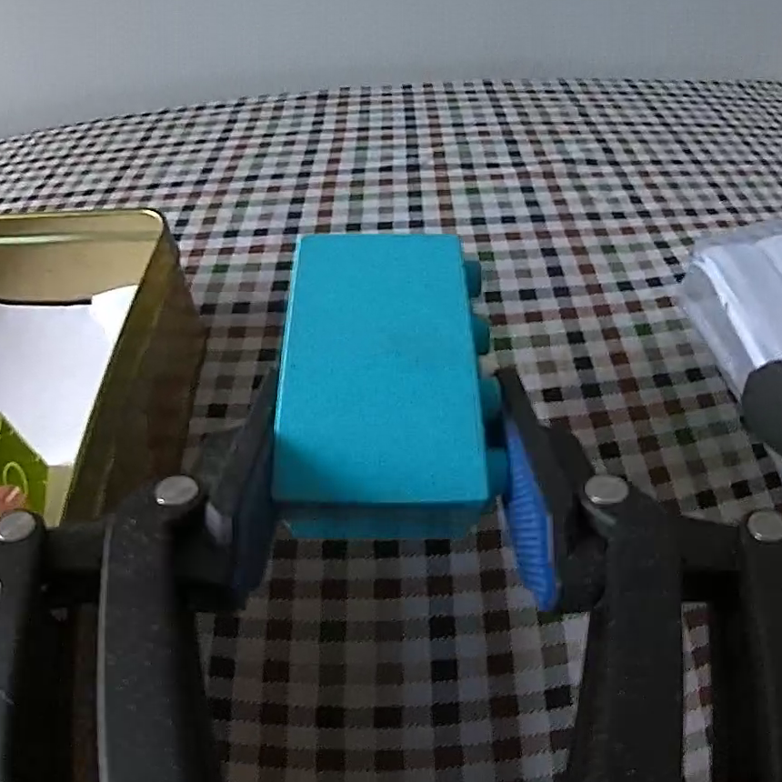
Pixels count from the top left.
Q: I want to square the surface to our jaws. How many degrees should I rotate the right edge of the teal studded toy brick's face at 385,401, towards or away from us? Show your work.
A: Normal (right, down, forward): (0.00, -0.44, -0.90)
Line between the fingertips: (1.00, 0.00, 0.02)
Result: turn it 1° away from us
